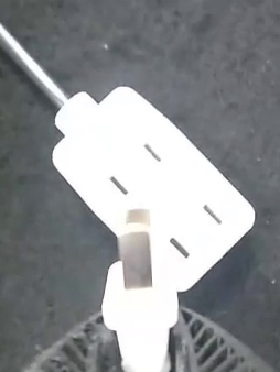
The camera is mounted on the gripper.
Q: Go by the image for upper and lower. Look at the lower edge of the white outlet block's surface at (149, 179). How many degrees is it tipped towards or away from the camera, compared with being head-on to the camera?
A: towards the camera by 7 deg
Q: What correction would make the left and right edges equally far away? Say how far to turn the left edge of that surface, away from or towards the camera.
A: turn it towards the camera by 5 deg
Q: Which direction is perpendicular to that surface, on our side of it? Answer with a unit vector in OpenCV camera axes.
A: [-0.11, -0.10, -0.99]
